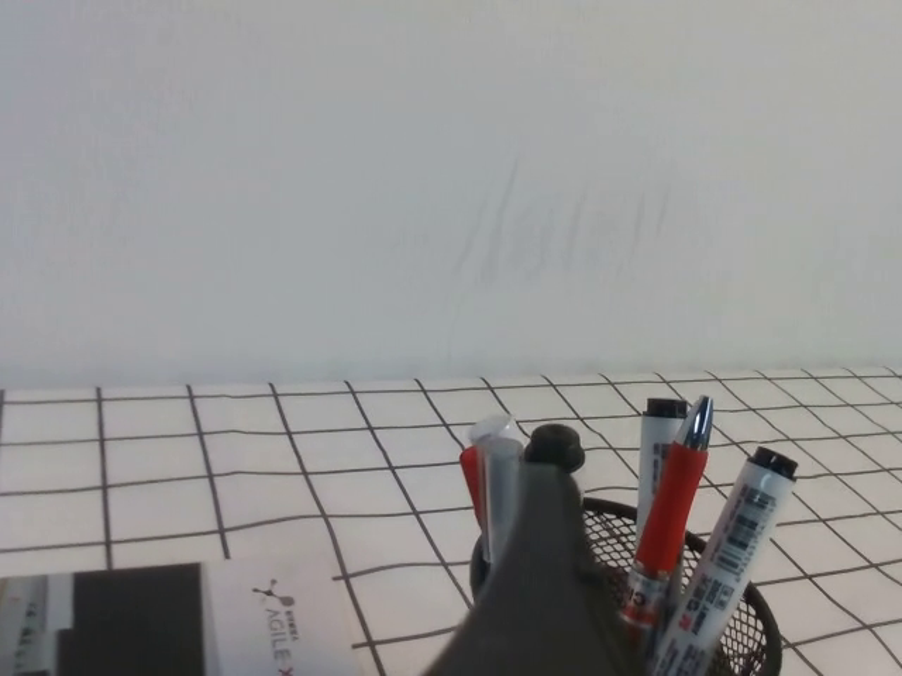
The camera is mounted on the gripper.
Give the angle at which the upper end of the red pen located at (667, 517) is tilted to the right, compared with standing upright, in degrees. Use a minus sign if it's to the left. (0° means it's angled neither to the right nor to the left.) -2
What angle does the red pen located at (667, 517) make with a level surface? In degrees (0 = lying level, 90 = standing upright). 73 degrees.
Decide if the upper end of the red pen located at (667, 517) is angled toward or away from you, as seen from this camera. Toward.
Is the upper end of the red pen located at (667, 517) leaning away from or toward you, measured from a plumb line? Away.
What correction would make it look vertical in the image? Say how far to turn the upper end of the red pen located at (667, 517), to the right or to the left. Turn it 16 degrees left.
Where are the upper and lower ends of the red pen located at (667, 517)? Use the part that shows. (702, 395) and (631, 645)
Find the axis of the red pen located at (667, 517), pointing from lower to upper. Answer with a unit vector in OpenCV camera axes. [0.24, -0.96, -0.11]
